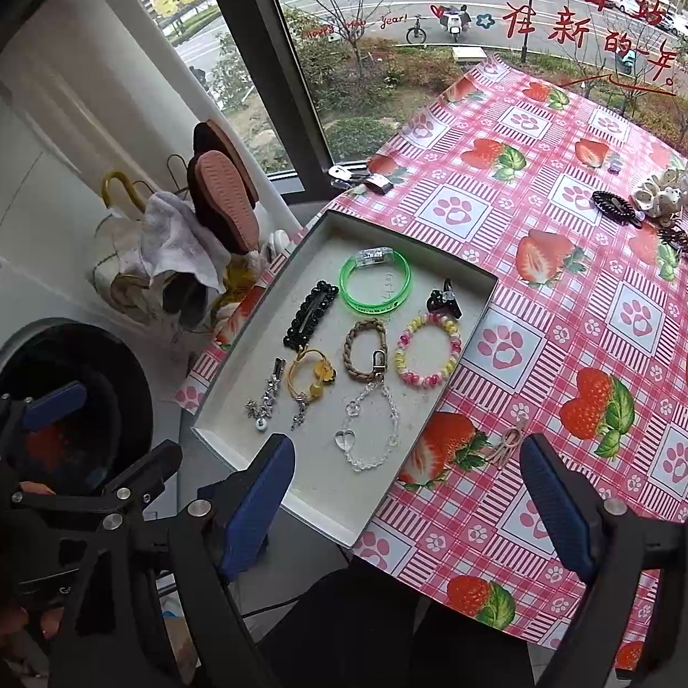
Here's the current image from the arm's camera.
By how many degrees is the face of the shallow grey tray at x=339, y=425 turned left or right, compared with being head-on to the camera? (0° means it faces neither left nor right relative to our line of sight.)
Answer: 16 deg left
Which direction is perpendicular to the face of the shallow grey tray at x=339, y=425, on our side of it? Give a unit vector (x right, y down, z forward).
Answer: [-0.26, -0.29, -0.92]
